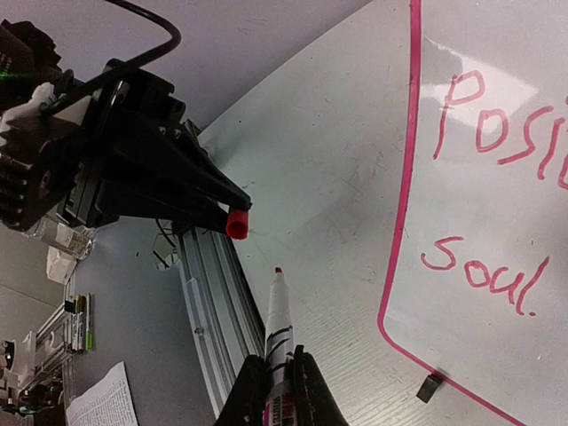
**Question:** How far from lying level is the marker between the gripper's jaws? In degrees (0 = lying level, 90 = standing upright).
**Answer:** 30 degrees

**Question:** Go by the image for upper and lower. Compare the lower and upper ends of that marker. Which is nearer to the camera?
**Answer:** The lower end

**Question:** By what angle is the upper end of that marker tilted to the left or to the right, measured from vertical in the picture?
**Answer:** To the left by 1 degree

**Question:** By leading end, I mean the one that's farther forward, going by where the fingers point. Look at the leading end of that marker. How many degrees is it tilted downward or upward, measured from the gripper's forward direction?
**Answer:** Downward by 4 degrees

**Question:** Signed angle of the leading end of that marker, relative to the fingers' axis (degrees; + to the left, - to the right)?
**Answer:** 1

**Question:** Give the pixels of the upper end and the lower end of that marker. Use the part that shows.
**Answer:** column 278, row 268 and column 281, row 425

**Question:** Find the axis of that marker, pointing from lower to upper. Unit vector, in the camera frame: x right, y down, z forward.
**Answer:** (-0.03, -0.37, 0.93)

